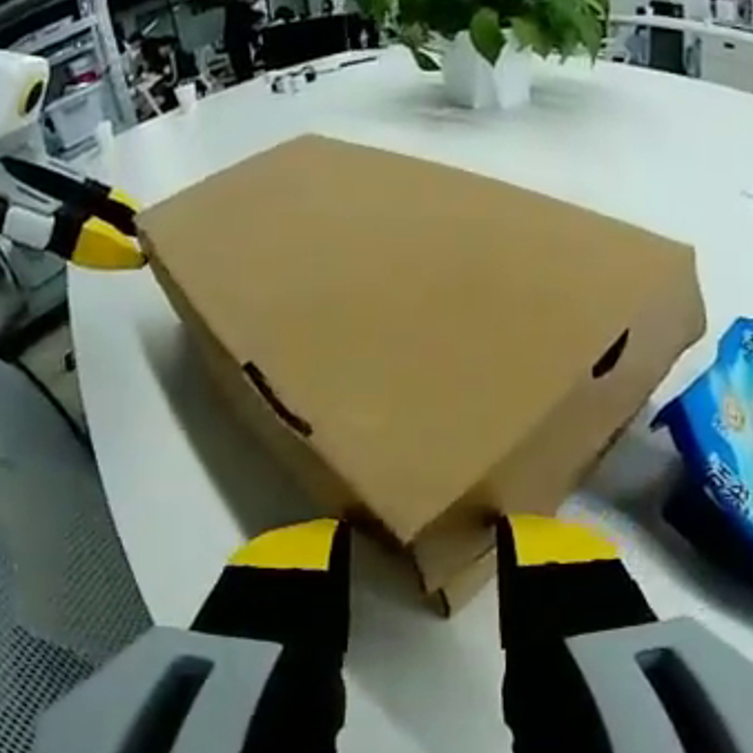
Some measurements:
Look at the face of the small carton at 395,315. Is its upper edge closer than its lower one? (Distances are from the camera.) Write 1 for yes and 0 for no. 0
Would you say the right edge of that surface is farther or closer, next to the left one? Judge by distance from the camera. closer
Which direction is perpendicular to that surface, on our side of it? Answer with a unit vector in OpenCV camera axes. (-0.21, -0.67, -0.71)
